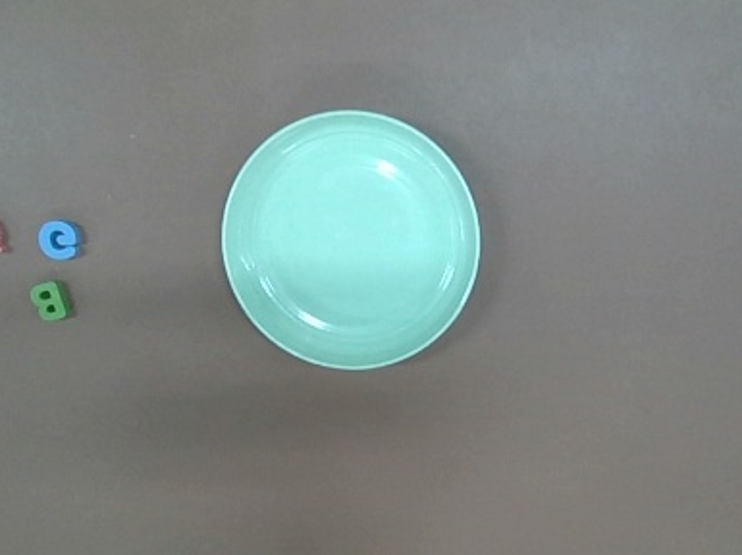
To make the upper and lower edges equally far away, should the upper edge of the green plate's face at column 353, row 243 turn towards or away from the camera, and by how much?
turn it 5 degrees away from the camera
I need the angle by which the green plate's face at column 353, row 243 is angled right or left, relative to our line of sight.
8 degrees left
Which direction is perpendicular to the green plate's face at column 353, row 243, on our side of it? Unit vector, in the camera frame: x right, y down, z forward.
(-0.11, 0.14, -0.98)
